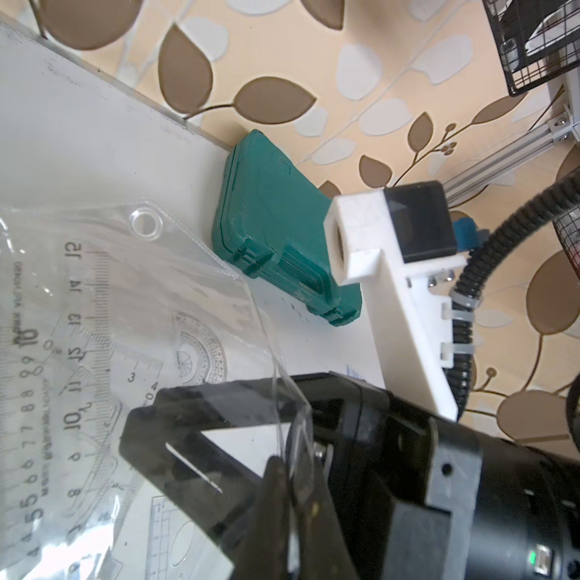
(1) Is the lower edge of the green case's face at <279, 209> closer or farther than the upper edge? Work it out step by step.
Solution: Normal (right, down, forward): (0.70, -0.35, -0.63)
Result: Closer
